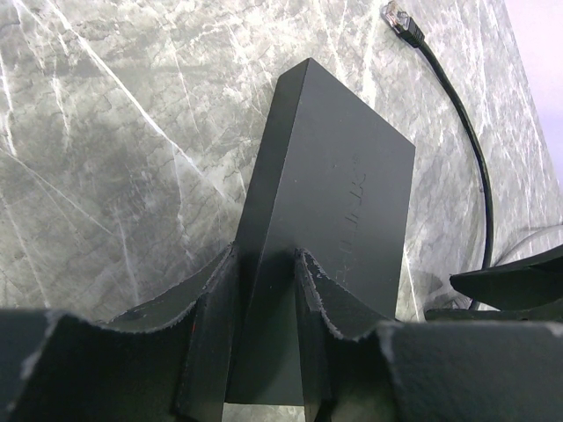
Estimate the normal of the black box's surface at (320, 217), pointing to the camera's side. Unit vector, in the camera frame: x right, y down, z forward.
(0.61, -0.07, -0.79)
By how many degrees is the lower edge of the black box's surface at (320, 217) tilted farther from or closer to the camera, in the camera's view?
Closer to the camera by 5 degrees
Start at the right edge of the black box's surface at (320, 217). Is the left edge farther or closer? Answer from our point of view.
Closer
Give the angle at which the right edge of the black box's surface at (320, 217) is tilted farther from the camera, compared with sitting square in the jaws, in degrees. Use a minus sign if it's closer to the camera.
38
